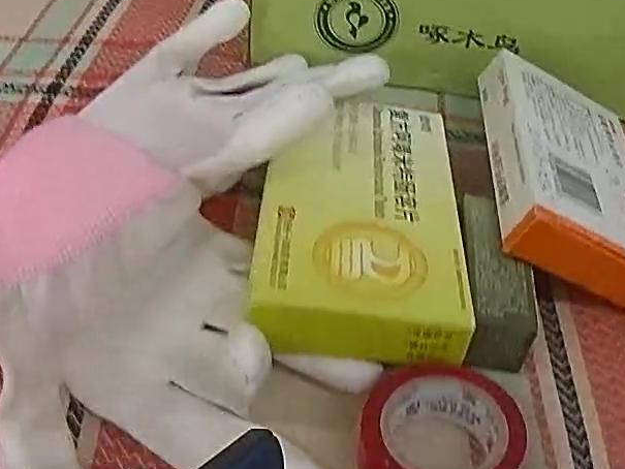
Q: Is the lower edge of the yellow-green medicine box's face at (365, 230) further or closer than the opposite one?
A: Closer
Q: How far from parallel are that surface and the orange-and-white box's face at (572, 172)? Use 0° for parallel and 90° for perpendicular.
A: 19°
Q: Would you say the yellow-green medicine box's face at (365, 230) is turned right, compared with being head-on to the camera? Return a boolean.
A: True
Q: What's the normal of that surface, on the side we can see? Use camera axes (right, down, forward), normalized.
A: x=0.13, y=-0.75, z=-0.65
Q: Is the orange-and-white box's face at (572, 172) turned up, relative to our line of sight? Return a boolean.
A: True
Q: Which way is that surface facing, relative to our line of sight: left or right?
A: Right
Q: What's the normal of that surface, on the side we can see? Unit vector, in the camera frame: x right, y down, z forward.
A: x=0.44, y=-0.65, z=-0.63
